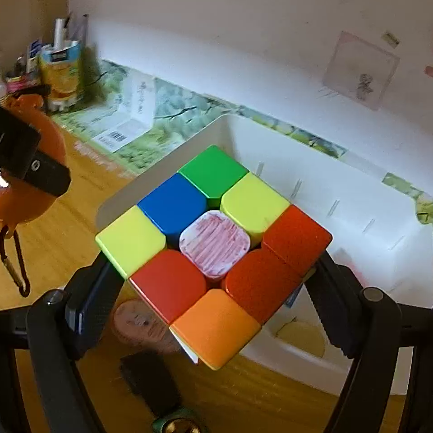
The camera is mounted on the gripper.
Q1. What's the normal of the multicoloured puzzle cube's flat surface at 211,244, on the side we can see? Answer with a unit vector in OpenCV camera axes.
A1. [0.05, -0.45, -0.89]

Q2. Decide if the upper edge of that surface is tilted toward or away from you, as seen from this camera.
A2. away

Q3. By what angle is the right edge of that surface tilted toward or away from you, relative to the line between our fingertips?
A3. away by 3 degrees

